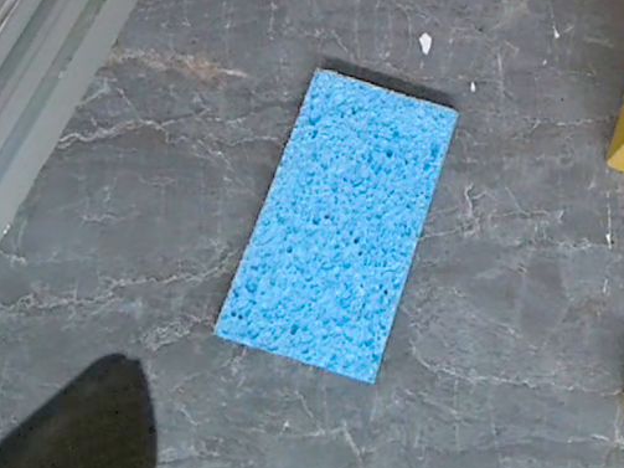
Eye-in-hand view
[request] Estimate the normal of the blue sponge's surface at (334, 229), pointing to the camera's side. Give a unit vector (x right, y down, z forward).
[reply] (-0.14, -0.12, -0.98)
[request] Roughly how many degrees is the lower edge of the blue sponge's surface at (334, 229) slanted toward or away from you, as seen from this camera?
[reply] 7 degrees toward
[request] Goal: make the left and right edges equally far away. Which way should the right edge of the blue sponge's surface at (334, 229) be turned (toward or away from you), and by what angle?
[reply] turn it 7 degrees away from me
